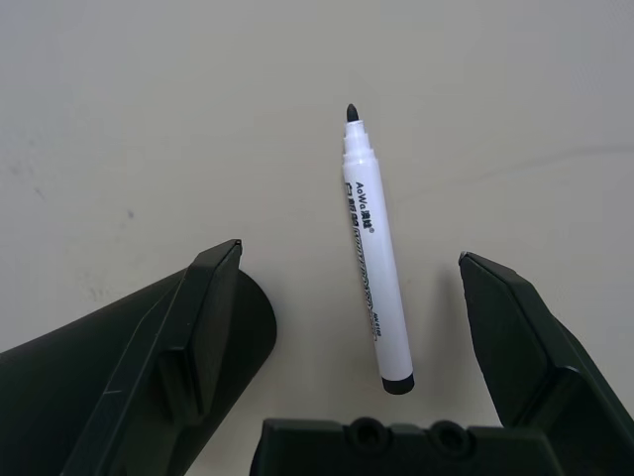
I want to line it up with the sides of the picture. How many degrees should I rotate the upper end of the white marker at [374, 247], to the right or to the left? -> turn it 10° right
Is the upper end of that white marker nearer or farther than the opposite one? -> nearer
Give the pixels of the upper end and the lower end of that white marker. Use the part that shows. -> [349, 104] and [399, 394]
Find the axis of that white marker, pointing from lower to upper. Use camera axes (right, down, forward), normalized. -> (-0.20, -0.96, -0.22)
